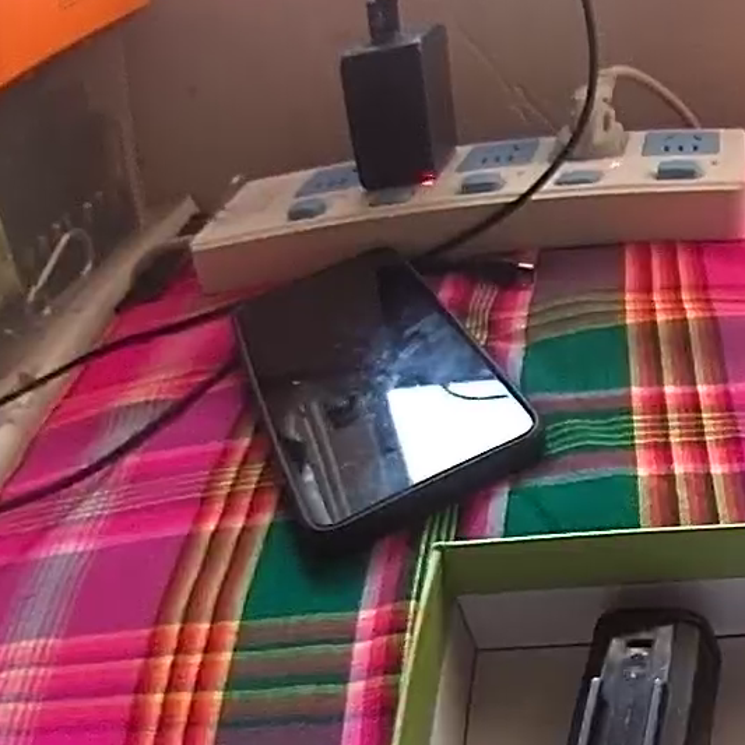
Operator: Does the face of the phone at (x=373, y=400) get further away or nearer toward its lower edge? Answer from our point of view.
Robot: nearer
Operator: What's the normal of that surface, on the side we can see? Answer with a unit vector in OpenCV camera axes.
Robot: (-0.26, -0.81, -0.53)
